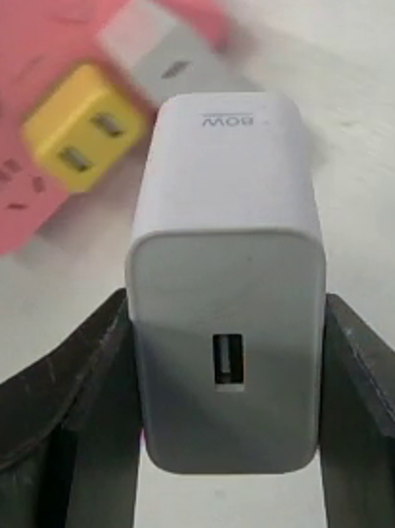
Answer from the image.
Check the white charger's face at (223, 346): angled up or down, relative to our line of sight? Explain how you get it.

Normal (right, down, forward): x=-0.05, y=0.48, z=-0.88
Result: down

